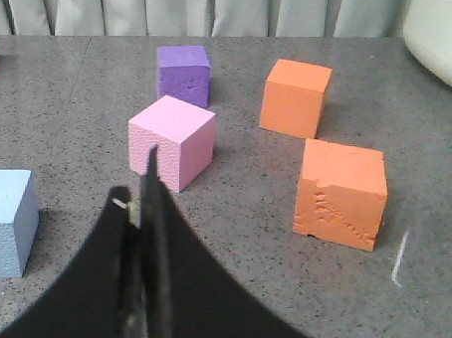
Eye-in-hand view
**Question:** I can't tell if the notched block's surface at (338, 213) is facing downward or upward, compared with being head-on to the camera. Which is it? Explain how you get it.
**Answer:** Normal (right, down, forward): [-0.23, 0.58, -0.78]
Result: down

